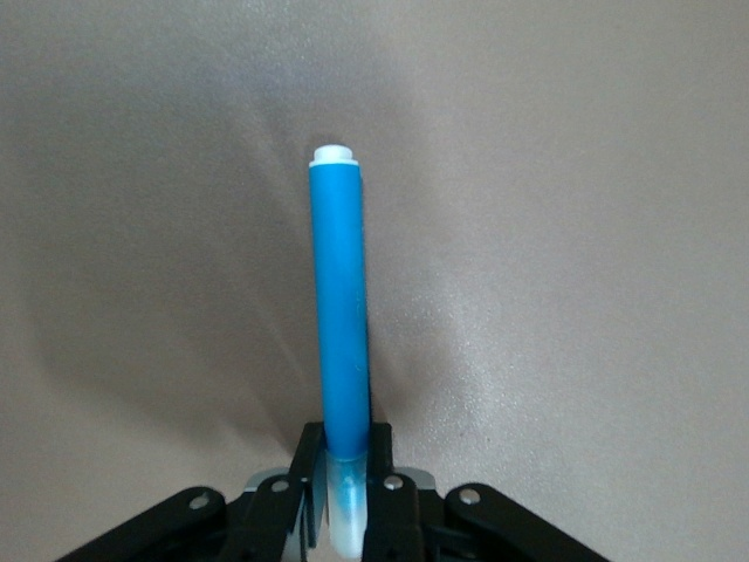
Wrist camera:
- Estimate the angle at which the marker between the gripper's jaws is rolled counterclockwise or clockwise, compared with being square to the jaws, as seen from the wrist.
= 1° CCW.
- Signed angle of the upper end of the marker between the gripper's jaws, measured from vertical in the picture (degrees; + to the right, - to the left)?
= -2
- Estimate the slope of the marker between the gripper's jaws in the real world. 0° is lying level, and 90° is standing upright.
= 1°.
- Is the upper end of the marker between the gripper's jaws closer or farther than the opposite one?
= Closer.
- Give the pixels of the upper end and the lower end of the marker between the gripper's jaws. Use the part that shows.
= <334, 145> and <351, 558>
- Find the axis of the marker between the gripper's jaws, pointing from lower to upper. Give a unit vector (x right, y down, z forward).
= [-0.03, -0.99, -0.14]
